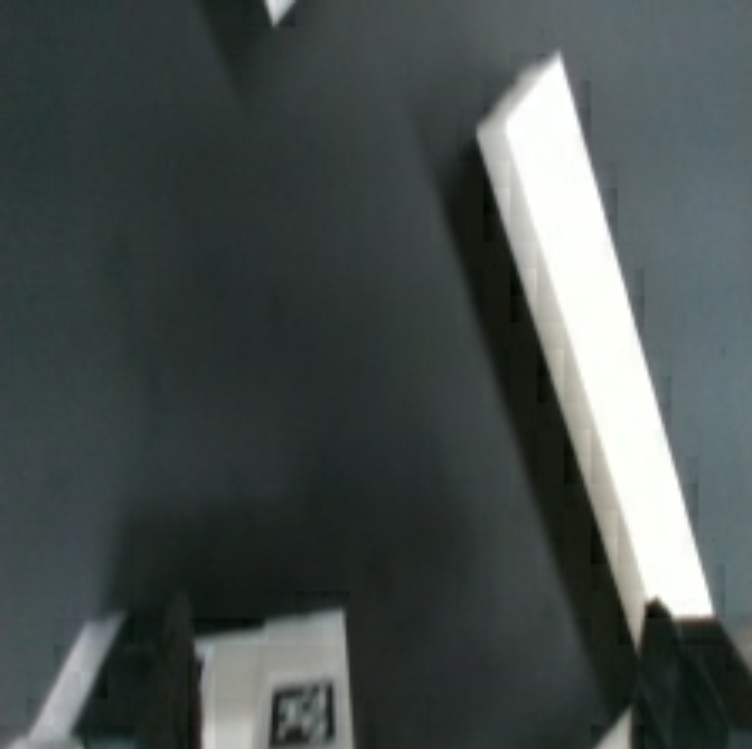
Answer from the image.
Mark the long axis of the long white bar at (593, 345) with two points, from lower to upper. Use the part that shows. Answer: (678, 632) and (516, 84)
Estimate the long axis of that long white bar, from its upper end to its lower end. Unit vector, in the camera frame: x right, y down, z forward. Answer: [0.53, 0.82, 0.24]
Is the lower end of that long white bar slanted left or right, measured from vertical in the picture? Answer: Right
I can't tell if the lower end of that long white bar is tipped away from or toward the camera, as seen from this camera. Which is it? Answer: Away
